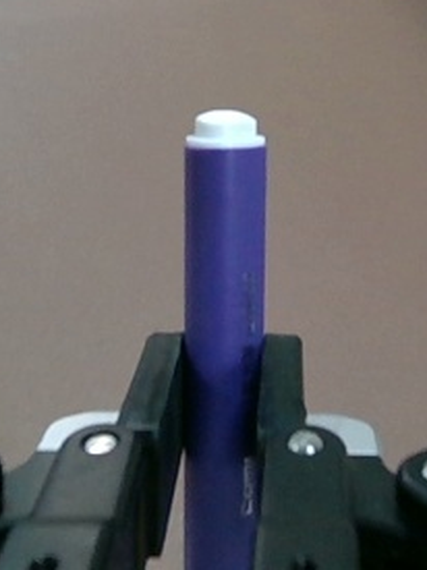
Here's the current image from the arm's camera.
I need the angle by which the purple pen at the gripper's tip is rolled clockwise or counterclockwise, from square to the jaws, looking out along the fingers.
2 degrees clockwise
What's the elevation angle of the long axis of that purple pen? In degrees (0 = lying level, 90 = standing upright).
49 degrees
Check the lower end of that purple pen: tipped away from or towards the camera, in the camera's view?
Away
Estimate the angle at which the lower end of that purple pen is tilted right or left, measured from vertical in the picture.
1 degree left
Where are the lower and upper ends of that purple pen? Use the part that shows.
(218, 569) and (226, 111)
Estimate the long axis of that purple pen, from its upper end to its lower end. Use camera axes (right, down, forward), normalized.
x=-0.01, y=0.97, z=0.24
